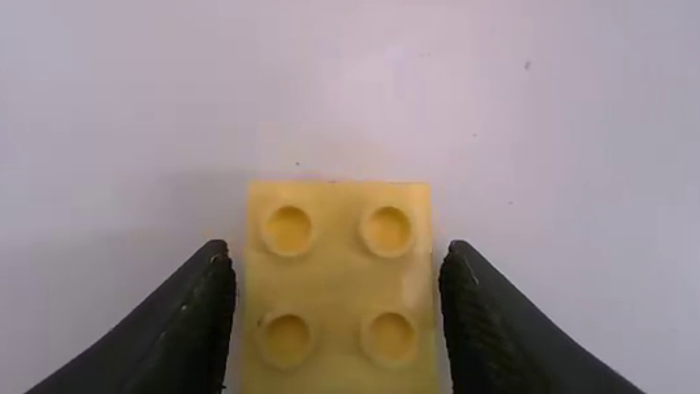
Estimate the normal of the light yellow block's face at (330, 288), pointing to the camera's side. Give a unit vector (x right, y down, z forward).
(0.03, 0.02, -1.00)
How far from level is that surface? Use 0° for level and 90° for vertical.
3 deg
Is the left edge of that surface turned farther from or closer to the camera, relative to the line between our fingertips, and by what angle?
0 deg
